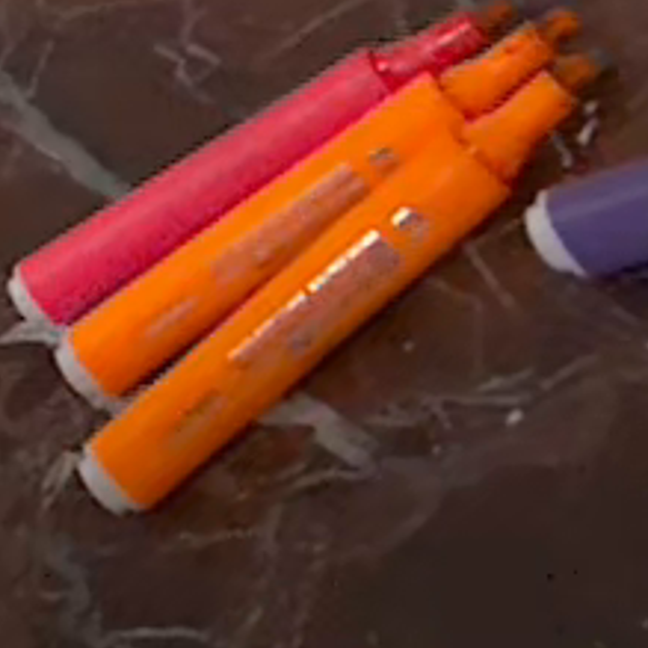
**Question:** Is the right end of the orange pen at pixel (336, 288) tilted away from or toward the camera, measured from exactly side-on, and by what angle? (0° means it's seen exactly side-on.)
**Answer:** toward the camera by 7 degrees

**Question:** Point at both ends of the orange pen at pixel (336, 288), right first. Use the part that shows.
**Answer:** (593, 67) and (96, 495)

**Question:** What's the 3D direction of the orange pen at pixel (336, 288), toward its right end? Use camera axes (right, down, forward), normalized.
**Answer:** x=0.74, y=-0.66, z=-0.14

